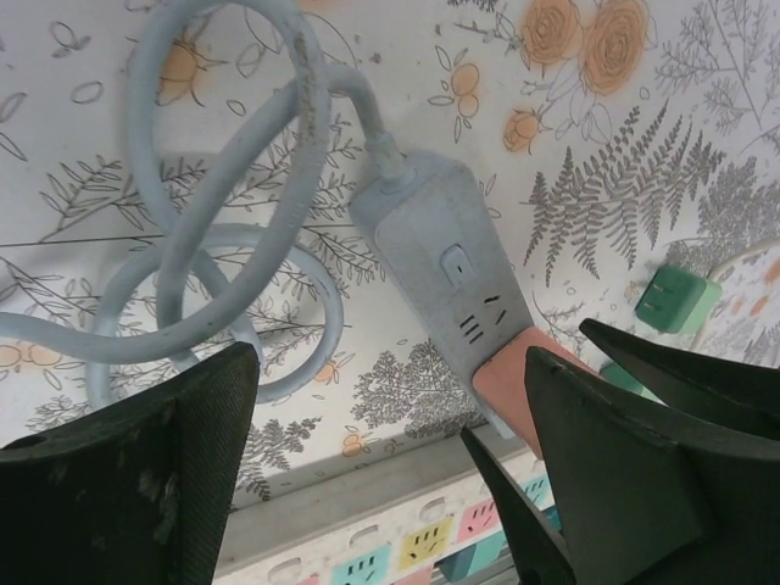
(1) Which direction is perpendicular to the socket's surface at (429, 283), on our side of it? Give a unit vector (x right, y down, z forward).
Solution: x=0.45, y=0.47, z=-0.76
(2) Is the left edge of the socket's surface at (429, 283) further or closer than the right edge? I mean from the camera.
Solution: closer
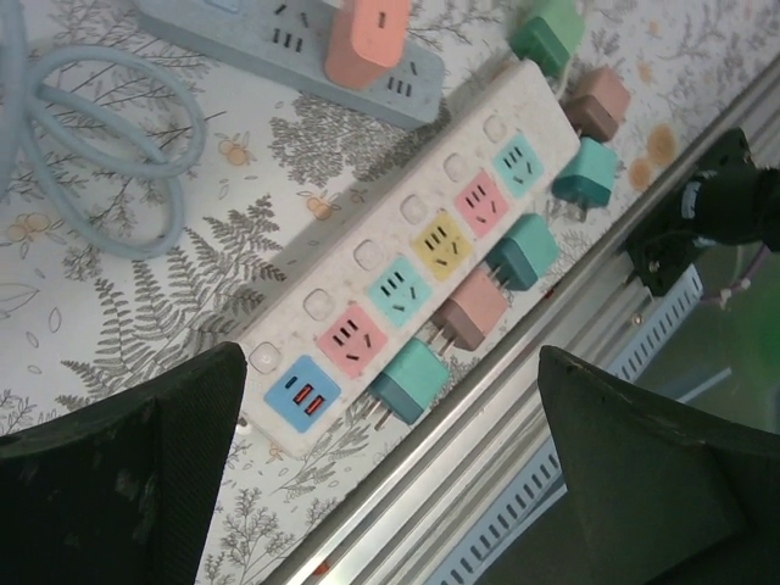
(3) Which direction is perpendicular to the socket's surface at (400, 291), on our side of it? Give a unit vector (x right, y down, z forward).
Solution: x=0.45, y=0.08, z=-0.89
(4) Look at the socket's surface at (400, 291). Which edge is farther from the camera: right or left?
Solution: right
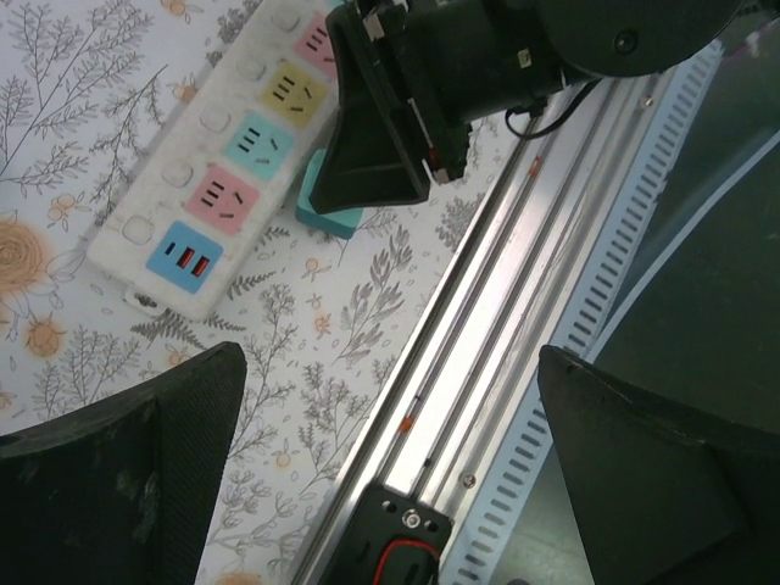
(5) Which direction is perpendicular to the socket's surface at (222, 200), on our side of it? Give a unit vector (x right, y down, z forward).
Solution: x=0.25, y=-0.05, z=-0.97
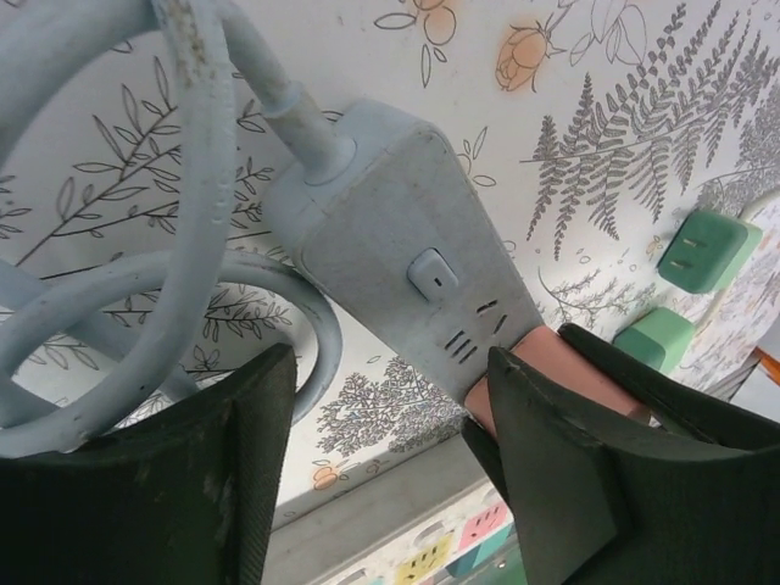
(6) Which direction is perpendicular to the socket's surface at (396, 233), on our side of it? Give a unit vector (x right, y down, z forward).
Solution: x=0.51, y=0.54, z=-0.67
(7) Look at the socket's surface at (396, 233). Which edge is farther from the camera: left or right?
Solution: right
